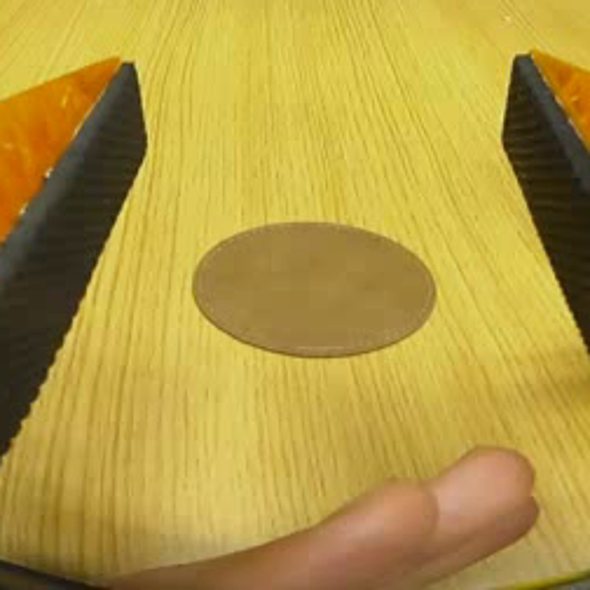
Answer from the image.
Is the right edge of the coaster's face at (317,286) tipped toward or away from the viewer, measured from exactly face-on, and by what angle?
7 degrees away

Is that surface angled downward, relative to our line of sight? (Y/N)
N

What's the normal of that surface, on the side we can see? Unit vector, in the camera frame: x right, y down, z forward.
[0.07, -0.64, -0.77]

